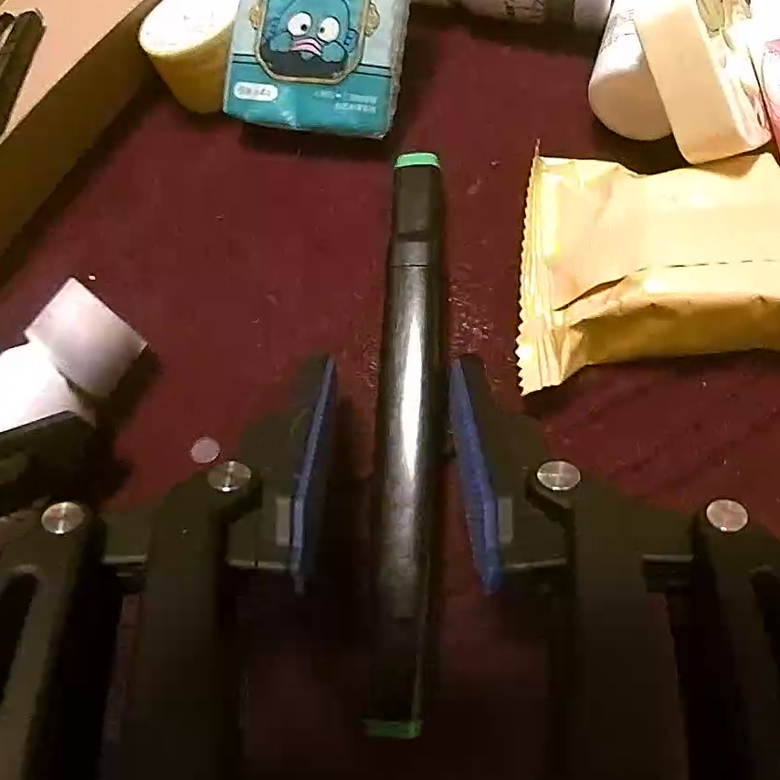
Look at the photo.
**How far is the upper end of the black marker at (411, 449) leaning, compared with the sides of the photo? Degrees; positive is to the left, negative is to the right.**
-3

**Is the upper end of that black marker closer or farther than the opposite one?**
Farther.

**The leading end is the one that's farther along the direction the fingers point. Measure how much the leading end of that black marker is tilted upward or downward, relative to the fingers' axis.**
41° upward.

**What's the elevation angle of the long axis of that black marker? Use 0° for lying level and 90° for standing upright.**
4°.

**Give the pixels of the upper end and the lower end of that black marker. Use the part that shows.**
(424, 152) and (391, 739)

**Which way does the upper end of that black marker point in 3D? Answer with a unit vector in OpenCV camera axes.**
(0.06, -0.96, 0.29)

